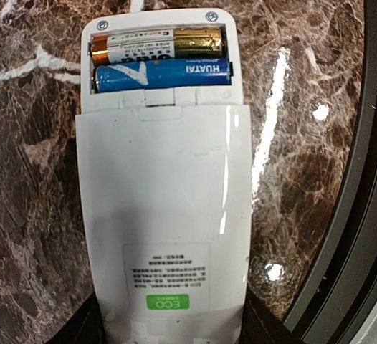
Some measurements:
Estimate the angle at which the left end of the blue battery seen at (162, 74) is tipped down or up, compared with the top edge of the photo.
Down by 3°.
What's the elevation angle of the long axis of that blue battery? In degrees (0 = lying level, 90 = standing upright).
1°.
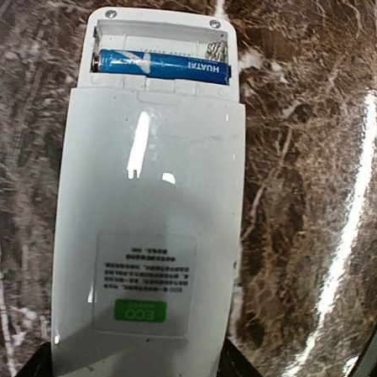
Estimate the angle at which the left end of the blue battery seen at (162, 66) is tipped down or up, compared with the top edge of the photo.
Up by 6°.
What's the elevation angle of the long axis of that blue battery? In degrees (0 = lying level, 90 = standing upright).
26°.
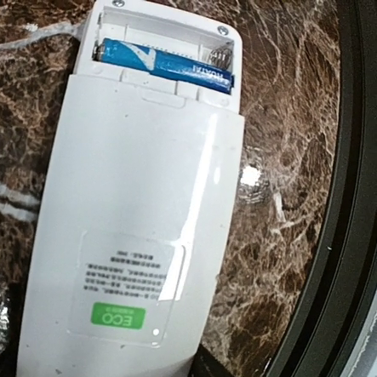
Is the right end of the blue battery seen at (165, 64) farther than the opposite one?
Yes.
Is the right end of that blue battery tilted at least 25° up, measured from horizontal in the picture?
No.
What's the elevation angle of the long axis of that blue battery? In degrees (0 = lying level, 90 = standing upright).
0°.
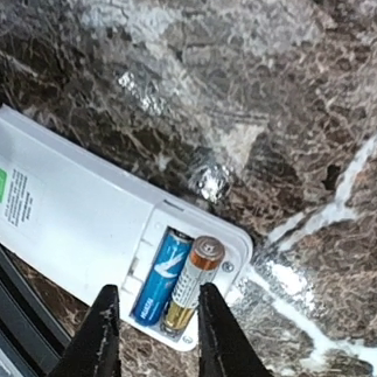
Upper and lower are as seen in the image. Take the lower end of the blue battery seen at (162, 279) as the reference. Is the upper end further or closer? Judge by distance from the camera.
Closer.
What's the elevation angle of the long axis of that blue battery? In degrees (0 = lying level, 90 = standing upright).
0°.
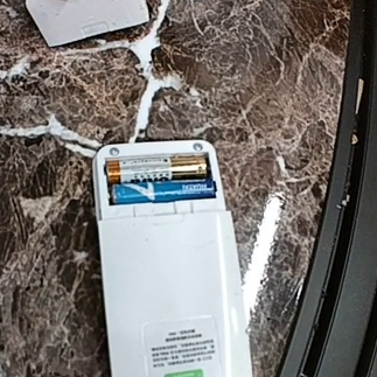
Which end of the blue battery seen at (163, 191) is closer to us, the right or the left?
Left.
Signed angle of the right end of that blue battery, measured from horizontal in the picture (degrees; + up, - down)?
4
